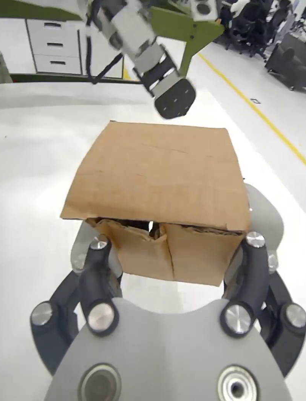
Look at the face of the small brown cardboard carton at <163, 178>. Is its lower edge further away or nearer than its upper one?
nearer
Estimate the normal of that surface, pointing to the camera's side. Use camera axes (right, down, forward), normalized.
x=-0.09, y=-0.58, z=-0.81
